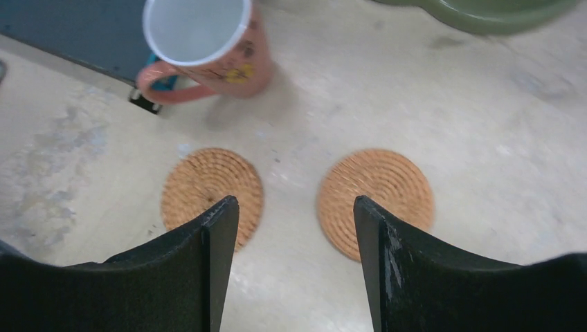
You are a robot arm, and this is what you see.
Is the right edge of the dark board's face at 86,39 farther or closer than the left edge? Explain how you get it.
Normal (right, down, forward): (-0.21, -0.16, -0.97)
Result: Closer
